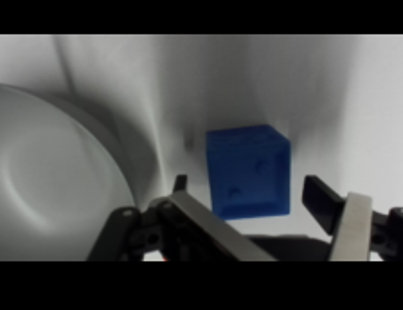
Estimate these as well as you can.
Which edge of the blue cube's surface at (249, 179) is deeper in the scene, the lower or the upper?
Lower
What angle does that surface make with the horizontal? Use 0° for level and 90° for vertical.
1°
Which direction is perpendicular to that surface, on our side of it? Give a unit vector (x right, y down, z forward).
(-0.02, 0.31, -0.95)
